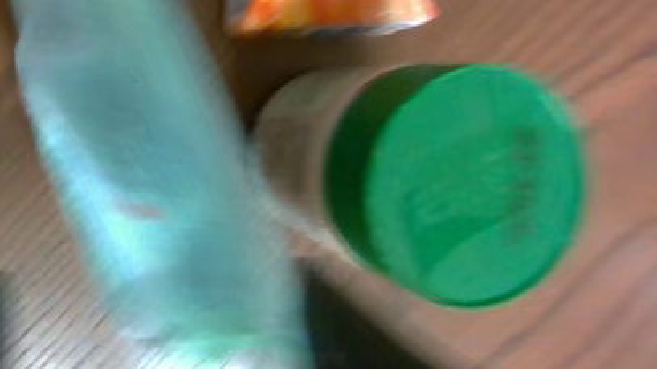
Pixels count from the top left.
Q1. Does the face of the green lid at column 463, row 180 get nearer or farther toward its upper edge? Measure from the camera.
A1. Nearer.

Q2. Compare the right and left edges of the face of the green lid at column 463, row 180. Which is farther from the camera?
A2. The right edge.

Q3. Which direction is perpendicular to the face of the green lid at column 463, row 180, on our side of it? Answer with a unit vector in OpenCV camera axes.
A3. [0.37, 0.13, -0.92]

